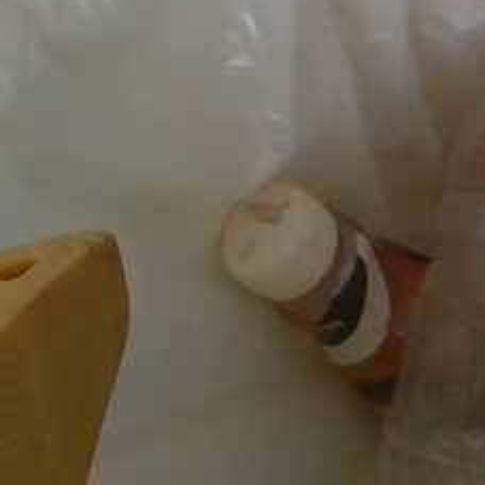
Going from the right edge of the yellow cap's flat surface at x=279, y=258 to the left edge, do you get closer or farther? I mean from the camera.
closer
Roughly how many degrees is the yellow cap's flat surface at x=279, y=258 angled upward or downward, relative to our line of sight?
20 degrees down
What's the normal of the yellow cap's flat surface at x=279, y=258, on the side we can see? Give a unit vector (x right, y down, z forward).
x=0.13, y=0.33, z=-0.94
